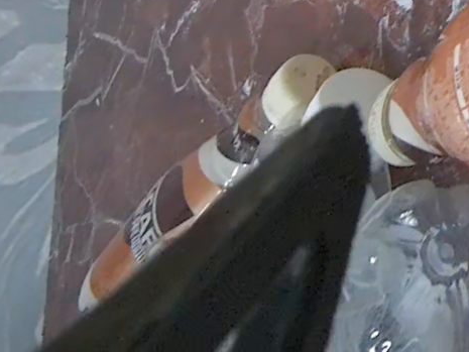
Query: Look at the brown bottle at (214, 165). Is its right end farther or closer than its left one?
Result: closer
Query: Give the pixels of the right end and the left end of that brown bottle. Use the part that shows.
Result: (324, 57) and (74, 303)
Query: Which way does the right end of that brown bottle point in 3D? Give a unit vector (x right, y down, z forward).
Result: (0.54, -0.50, -0.68)
